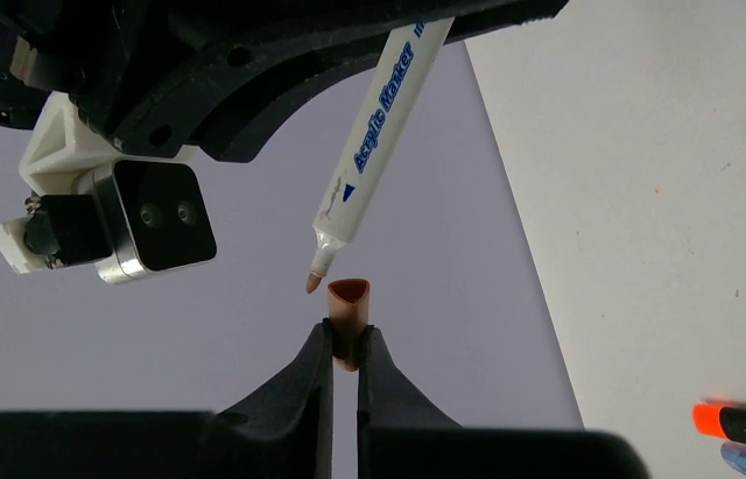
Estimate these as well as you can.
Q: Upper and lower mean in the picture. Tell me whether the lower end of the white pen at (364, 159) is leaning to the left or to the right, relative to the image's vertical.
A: Left.
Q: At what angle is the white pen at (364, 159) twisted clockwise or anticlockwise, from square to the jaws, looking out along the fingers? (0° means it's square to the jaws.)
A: Clockwise by 25°.
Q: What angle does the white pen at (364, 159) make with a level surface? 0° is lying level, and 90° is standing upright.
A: 34°.
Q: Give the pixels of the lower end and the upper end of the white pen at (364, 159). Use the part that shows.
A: (310, 293) and (426, 5)
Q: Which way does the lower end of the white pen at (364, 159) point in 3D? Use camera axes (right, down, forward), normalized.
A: (-0.39, 0.88, 0.26)
